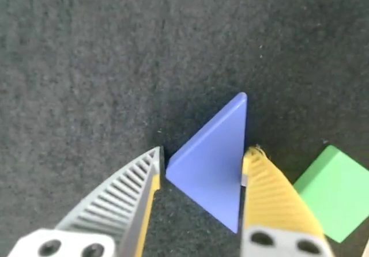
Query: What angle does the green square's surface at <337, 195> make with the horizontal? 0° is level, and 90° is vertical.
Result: 5 degrees
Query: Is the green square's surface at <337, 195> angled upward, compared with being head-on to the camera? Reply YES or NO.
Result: NO
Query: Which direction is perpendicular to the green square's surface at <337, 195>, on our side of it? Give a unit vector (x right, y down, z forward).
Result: x=-0.06, y=0.35, z=-0.93
